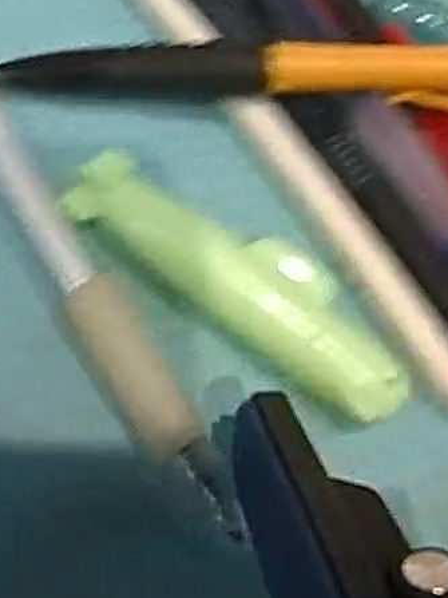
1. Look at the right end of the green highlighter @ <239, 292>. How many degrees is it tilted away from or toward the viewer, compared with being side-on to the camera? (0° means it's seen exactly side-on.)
0 deg
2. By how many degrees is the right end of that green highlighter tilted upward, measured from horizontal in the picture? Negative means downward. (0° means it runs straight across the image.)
-35
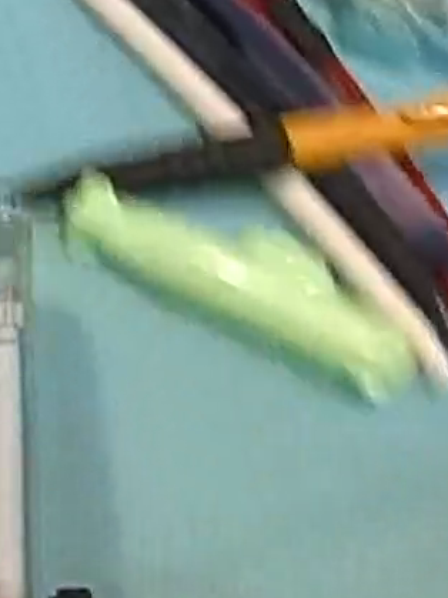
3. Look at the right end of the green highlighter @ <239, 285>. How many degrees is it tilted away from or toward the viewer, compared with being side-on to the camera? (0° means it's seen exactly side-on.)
6 deg away
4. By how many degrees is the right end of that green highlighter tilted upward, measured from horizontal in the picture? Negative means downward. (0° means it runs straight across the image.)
-25
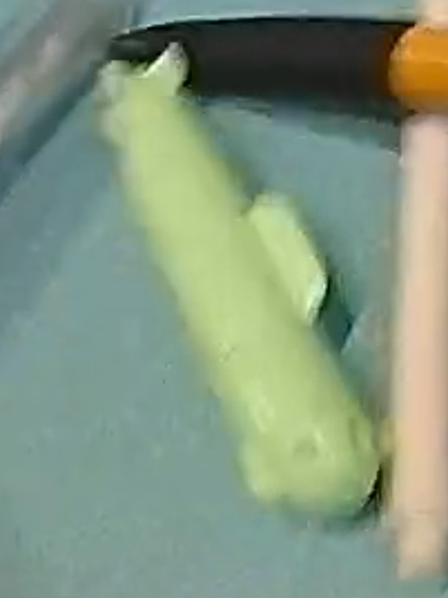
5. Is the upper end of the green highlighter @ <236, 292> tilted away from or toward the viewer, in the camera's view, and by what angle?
38 deg away
